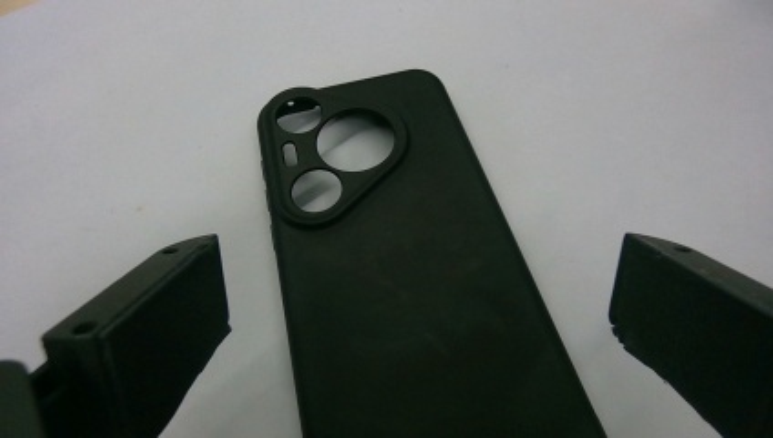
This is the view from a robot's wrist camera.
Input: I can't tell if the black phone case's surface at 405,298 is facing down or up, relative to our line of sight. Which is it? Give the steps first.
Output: Normal (right, down, forward): (-0.03, -0.47, -0.88)
Result: up
